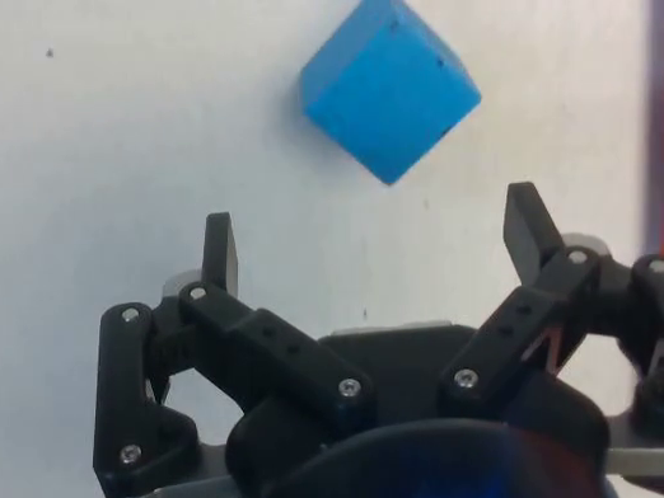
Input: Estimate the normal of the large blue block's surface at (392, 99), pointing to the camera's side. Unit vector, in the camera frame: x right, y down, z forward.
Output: [0.04, 0.50, -0.86]
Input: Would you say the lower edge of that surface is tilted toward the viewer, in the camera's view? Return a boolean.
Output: false
